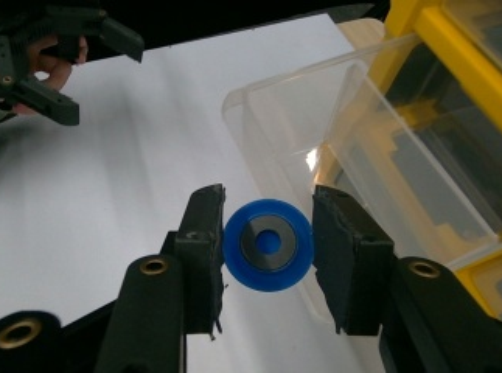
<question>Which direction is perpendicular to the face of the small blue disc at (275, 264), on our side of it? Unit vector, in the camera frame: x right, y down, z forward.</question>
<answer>(-0.17, -0.29, -0.94)</answer>
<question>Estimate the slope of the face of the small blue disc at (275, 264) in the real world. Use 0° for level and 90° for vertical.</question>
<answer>19°</answer>
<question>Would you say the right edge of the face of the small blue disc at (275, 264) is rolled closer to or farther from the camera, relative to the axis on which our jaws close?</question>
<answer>Closer</answer>
